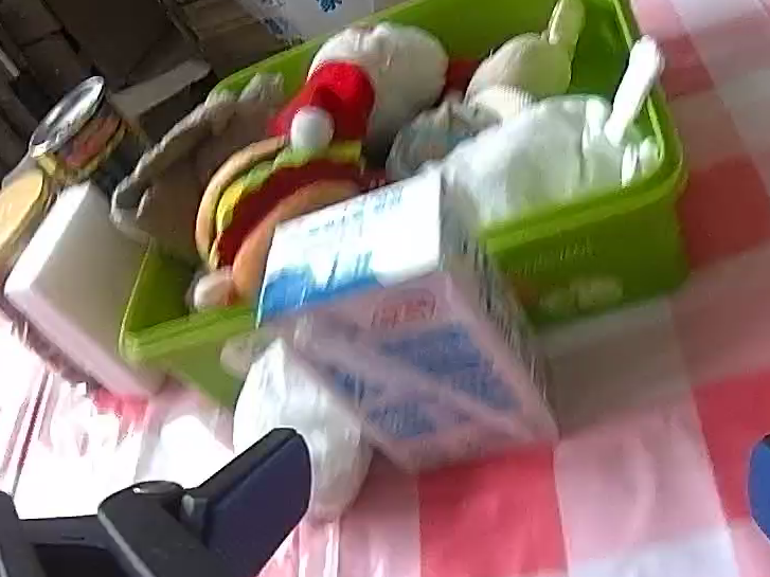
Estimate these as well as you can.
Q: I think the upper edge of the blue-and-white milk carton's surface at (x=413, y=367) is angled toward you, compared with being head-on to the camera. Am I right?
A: Yes.
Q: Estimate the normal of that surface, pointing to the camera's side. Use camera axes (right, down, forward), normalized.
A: x=-0.04, y=0.73, z=-0.68
